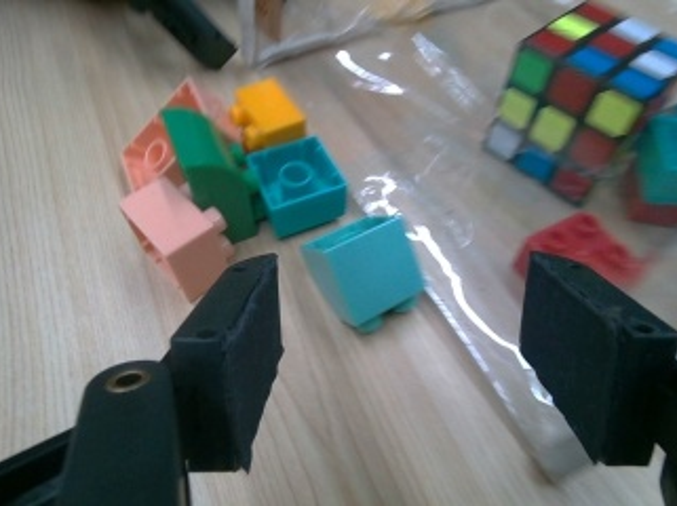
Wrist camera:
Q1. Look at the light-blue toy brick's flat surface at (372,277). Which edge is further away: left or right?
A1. the right edge

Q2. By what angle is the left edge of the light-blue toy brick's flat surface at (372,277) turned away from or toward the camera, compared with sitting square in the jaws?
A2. 23° toward the camera

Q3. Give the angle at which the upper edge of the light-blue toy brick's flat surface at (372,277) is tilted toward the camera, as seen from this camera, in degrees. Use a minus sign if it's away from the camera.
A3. 9

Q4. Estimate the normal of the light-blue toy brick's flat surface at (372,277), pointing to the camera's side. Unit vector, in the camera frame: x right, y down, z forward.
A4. (0.34, 0.09, -0.94)

